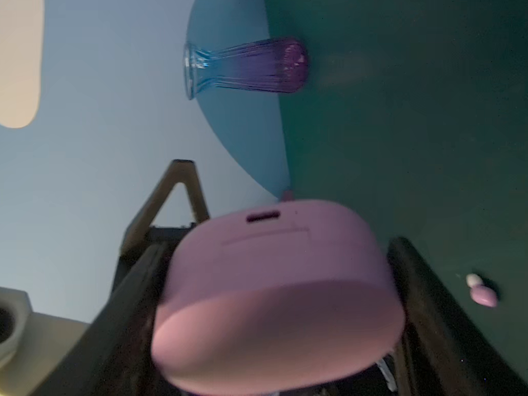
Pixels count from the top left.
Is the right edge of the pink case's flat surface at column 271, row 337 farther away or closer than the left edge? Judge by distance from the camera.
Farther away.
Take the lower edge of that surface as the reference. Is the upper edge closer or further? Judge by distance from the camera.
Closer.
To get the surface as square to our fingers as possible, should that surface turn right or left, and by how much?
Turn it left by 5°.
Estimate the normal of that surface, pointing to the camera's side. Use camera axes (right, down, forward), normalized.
[0.08, 0.69, -0.72]
